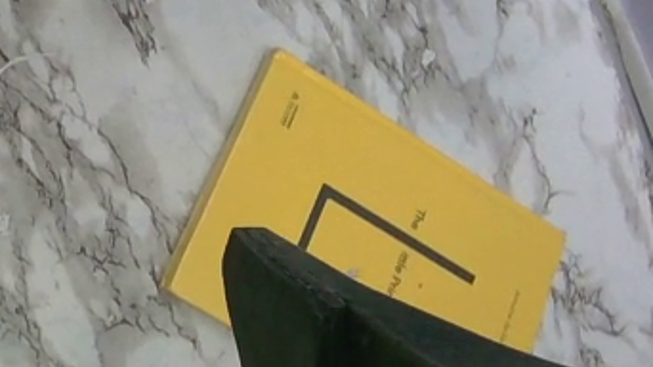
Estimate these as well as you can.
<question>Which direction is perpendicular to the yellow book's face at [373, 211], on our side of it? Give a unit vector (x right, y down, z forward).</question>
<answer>x=0.56, y=-0.10, z=-0.82</answer>
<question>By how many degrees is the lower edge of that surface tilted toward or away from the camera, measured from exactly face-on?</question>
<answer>Toward by 5 degrees</answer>
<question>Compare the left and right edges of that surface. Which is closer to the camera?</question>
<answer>Left</answer>
